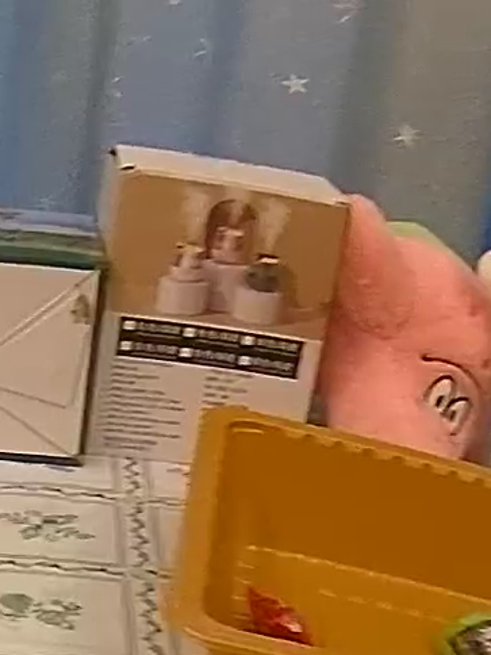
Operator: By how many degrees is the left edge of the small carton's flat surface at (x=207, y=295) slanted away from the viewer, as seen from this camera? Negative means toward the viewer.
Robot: -8
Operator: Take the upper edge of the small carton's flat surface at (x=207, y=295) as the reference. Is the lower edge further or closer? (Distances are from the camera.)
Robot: further
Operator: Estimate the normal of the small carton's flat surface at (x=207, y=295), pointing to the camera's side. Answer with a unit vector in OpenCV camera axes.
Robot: x=0.16, y=0.25, z=-0.96
